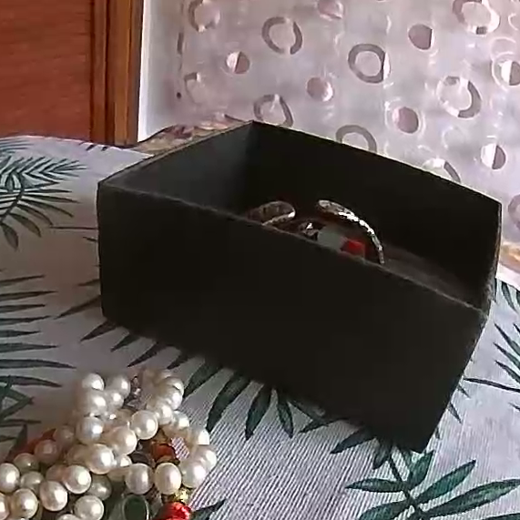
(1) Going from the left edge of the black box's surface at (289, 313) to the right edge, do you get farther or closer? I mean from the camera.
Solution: Closer
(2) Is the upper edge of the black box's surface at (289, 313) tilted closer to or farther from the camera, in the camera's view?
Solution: Closer to the camera
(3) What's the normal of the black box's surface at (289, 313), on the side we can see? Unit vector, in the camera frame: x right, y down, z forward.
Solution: (-0.40, 0.37, -0.84)
